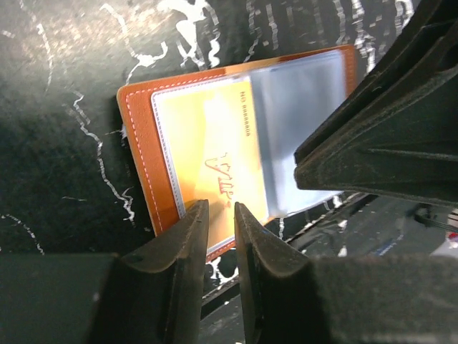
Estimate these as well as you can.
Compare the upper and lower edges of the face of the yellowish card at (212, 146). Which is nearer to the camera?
Upper
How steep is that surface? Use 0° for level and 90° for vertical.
1 degree
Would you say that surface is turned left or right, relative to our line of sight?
Right
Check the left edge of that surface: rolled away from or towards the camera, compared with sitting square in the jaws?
Towards
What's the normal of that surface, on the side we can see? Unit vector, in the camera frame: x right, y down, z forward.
(0.49, 0.23, -0.84)
